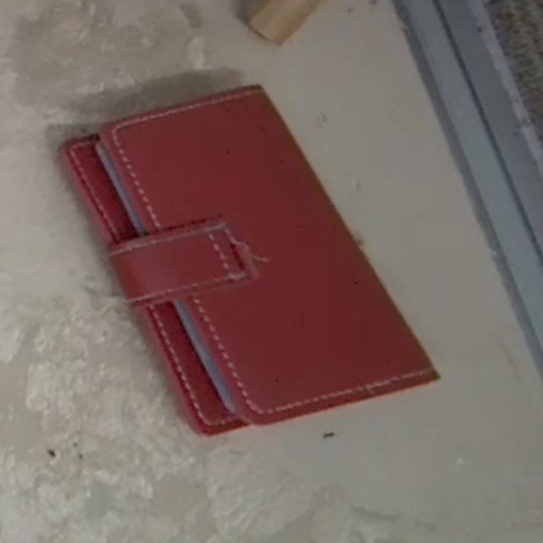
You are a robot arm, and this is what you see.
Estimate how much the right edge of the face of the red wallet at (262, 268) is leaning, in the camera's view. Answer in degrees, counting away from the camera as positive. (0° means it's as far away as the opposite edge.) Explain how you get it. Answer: Normal (right, down, forward): [0.56, -0.23, -0.80]
Result: 35
